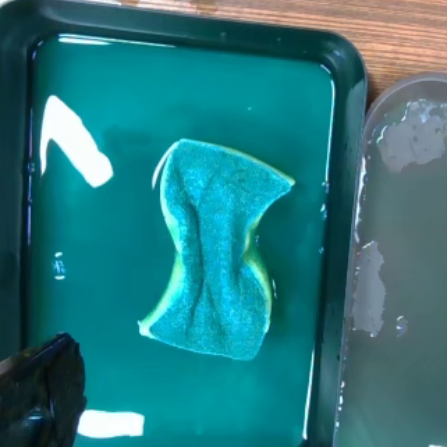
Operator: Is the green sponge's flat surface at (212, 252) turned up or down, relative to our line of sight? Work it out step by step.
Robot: Normal (right, down, forward): x=-0.04, y=0.17, z=-0.98
Result: down
